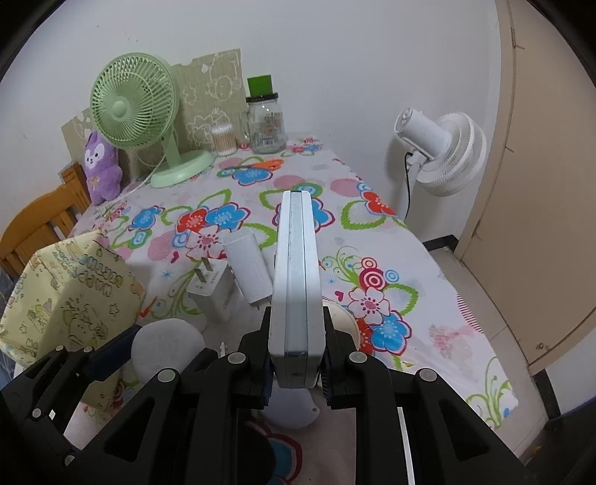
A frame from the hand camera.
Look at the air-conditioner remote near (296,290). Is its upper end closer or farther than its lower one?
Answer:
farther
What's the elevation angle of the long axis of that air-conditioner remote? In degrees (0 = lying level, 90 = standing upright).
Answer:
2 deg
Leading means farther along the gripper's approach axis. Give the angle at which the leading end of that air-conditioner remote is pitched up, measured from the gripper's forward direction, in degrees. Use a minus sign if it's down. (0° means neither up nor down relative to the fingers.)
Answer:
28
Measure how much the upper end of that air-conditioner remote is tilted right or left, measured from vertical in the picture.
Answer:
0 deg
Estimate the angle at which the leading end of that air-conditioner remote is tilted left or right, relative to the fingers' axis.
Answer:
0 deg
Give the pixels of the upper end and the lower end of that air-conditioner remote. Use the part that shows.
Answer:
(297,190) and (296,388)
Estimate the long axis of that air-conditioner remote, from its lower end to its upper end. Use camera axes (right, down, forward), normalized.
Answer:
x=0.00, y=-0.64, z=0.77
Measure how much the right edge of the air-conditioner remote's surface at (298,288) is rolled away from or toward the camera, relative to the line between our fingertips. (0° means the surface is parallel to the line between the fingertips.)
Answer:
1 deg toward the camera
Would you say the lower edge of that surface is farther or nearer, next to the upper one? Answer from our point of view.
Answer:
nearer
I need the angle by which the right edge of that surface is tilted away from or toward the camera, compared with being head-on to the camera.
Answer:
0 deg
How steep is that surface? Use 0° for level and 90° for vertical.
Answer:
5 deg
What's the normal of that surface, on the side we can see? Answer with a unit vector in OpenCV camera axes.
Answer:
x=-0.01, y=-0.78, z=-0.63
